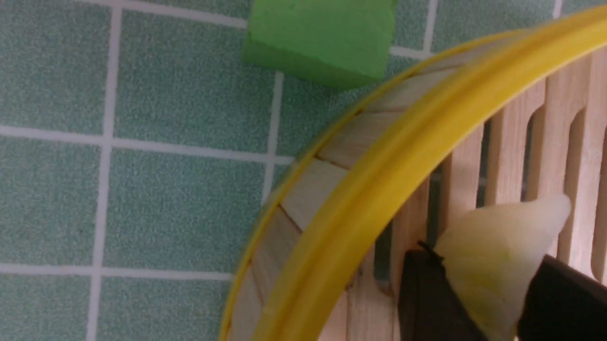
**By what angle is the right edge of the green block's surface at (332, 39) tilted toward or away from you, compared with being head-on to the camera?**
Away from me by 11°.

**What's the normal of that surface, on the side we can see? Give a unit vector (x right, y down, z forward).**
[0.12, 0.22, -0.97]

